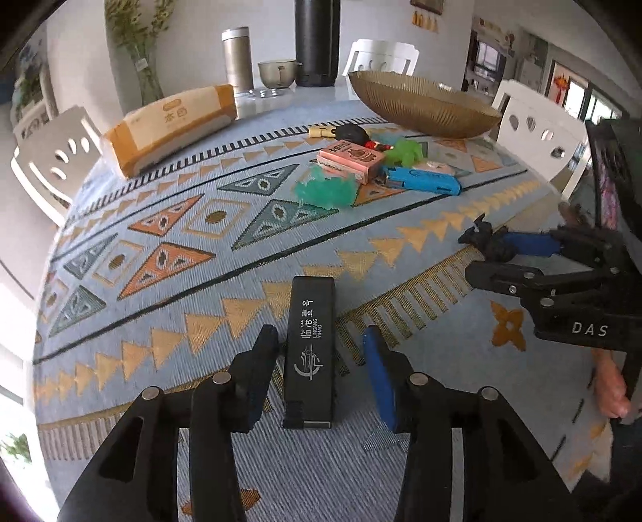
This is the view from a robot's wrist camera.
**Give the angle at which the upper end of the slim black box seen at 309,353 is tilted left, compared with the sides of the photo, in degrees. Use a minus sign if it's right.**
-2

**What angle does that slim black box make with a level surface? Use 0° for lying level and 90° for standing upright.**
1°

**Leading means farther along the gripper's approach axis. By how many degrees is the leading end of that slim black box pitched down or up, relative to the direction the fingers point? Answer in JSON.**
{"direction": "up", "degrees": 38}

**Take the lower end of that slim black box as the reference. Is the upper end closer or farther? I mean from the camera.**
farther

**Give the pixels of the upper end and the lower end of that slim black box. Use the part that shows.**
313,276 and 306,429

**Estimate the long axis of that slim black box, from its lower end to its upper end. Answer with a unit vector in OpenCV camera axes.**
[0.02, -0.79, 0.61]

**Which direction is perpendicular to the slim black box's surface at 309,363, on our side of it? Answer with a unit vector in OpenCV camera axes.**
[-0.01, -0.61, -0.79]

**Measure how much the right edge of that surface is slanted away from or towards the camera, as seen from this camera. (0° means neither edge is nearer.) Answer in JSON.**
{"direction": "towards", "degrees": 3}

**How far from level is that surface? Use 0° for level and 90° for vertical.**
2°

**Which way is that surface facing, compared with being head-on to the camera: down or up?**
up

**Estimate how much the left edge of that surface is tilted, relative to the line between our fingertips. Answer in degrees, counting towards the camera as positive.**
-2

